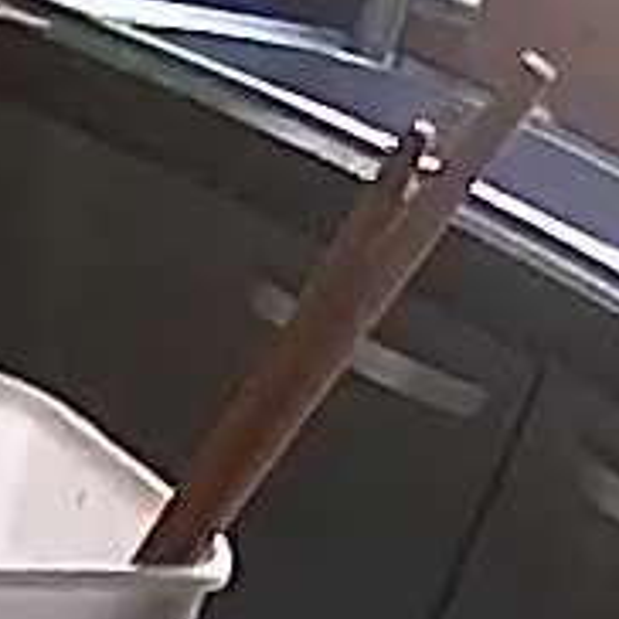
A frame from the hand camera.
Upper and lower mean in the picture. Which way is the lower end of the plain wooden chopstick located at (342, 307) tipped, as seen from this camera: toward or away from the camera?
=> away
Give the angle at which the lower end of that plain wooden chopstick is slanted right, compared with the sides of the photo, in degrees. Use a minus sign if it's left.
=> -36
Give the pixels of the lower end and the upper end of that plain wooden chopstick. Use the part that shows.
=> (151, 572) and (530, 48)
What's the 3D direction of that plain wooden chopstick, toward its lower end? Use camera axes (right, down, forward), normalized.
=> (-0.57, 0.80, 0.18)
